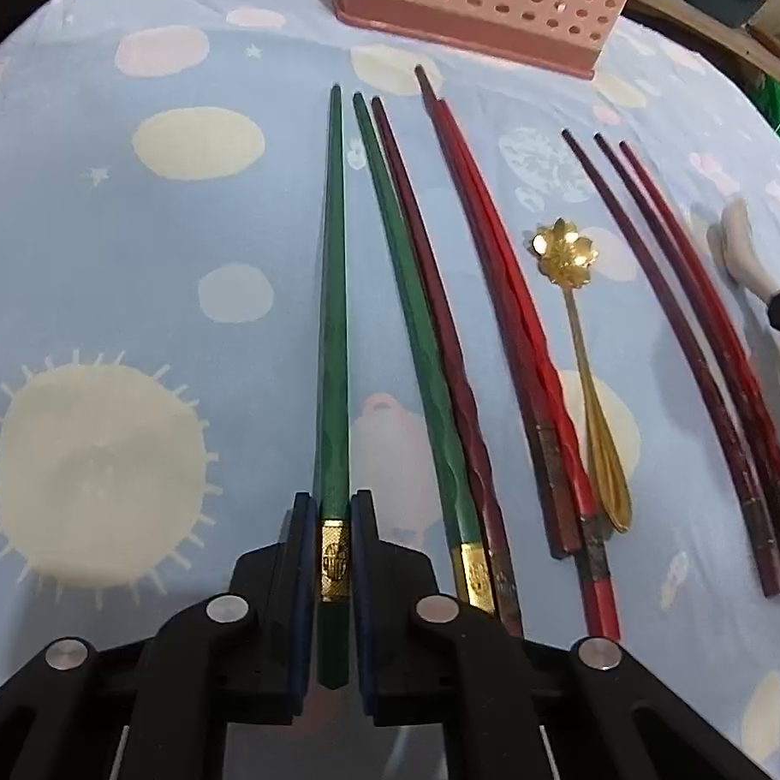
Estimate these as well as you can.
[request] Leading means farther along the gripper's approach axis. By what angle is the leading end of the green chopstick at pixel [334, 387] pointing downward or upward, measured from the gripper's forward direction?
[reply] 42 deg up
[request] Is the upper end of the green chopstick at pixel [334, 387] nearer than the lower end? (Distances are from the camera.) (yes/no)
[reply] no
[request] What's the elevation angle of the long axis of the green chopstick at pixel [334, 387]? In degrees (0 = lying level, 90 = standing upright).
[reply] 4 deg
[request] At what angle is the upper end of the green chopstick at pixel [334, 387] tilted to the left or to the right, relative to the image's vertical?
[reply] 0 deg
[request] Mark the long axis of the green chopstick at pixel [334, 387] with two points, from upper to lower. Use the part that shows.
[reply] [334, 86] and [333, 687]
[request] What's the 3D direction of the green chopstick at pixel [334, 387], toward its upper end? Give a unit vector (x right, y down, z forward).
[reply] x=-0.05, y=-0.86, z=0.50
